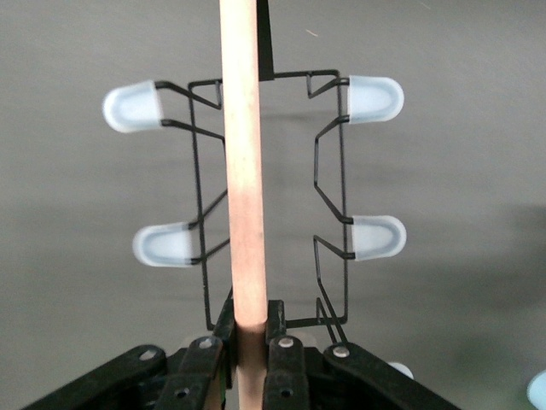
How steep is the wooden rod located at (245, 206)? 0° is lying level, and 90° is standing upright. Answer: 2 deg
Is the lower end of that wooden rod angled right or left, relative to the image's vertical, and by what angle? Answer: Right by 2 deg
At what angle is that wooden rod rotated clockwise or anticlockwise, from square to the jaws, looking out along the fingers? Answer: 0 deg
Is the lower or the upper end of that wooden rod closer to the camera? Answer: The upper end
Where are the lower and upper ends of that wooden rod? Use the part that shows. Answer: (252, 409) and (238, 0)
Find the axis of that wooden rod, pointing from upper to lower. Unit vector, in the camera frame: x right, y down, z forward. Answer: (0.02, 0.98, 0.18)
